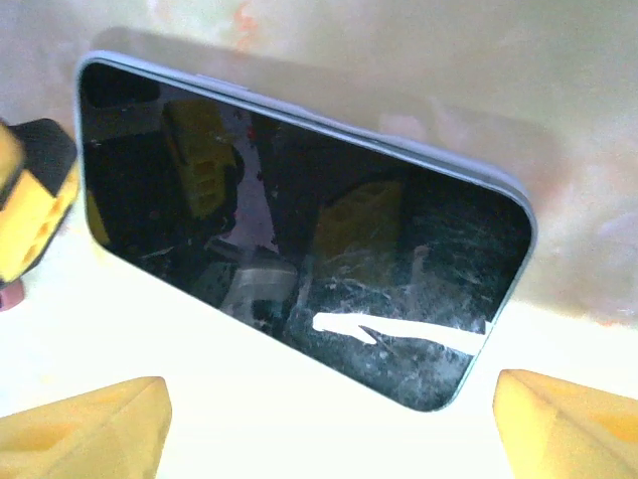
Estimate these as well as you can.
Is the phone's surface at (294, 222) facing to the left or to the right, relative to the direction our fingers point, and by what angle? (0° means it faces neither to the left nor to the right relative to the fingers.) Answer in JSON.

{"direction": "left", "degrees": 23}

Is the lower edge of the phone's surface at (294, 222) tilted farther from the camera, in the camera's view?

yes

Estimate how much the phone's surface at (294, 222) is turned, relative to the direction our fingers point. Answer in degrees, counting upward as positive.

5

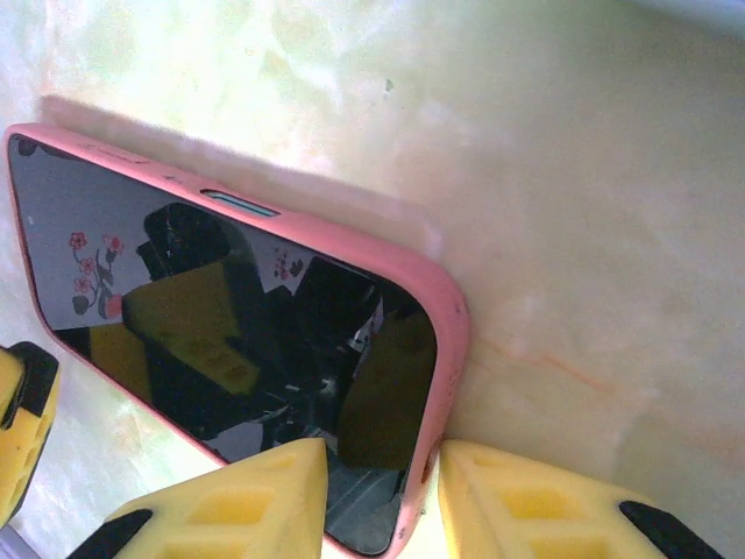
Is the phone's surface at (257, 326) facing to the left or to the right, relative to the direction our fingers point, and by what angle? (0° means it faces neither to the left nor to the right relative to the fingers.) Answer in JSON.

{"direction": "left", "degrees": 31}

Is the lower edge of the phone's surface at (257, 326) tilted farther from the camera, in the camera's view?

yes

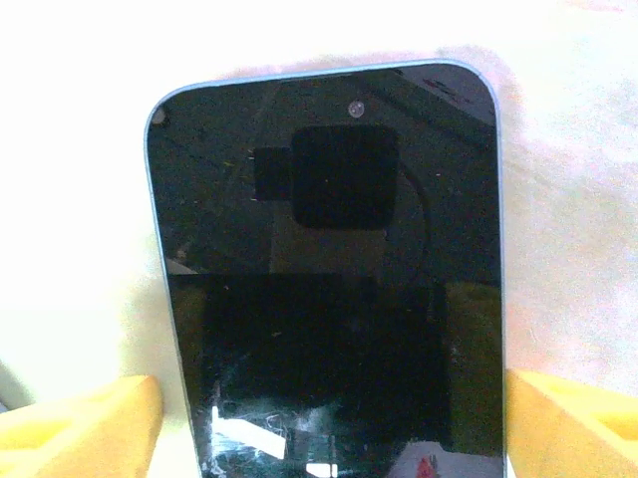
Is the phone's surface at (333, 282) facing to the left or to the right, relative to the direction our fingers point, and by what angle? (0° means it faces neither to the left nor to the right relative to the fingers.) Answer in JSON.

{"direction": "none", "degrees": 0}

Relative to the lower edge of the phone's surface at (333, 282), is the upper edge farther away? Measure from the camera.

no

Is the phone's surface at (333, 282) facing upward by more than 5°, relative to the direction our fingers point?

yes

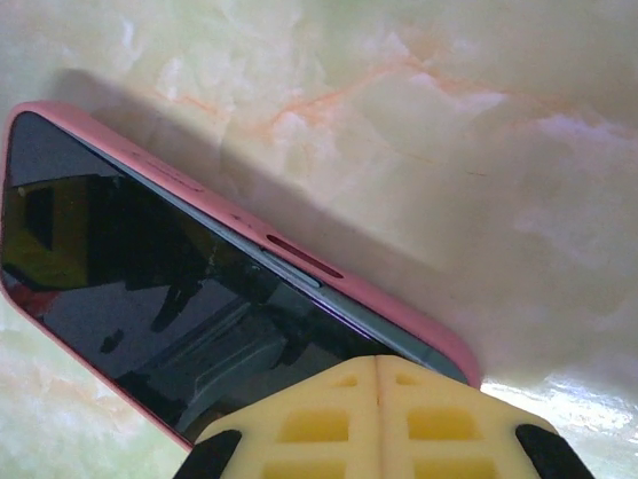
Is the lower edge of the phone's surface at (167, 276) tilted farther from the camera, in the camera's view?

yes

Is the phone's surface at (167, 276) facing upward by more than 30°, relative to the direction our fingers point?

no

